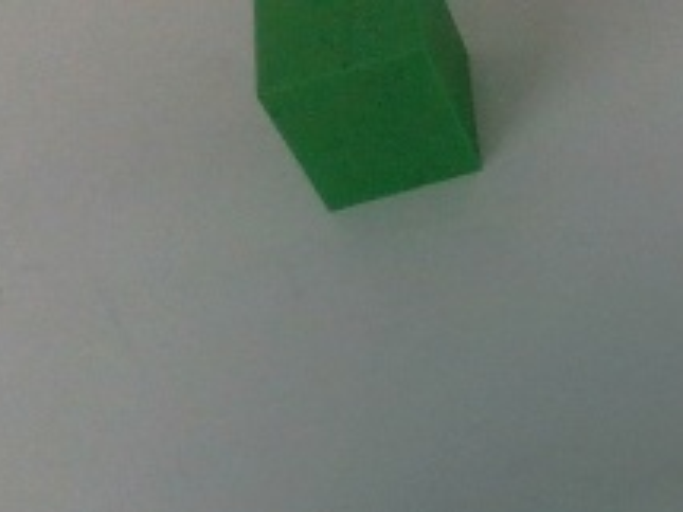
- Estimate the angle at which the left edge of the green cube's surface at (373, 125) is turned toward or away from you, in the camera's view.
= 2° toward
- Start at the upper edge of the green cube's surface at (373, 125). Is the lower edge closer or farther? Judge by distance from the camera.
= farther
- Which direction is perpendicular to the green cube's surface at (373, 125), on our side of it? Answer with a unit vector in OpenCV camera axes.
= x=0.02, y=0.75, z=-0.66
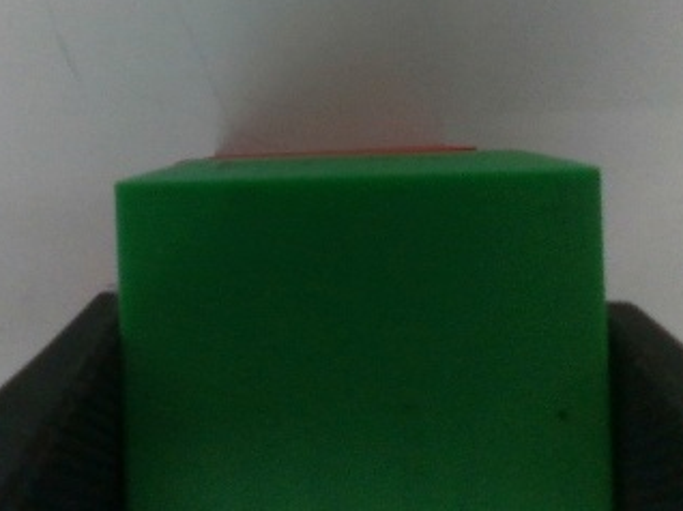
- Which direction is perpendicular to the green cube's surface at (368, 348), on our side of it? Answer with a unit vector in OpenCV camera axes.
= x=-0.03, y=0.03, z=-1.00
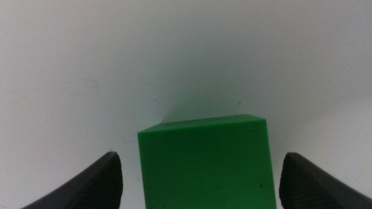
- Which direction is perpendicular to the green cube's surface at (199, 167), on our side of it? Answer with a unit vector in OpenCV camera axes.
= x=-0.03, y=0.02, z=-1.00
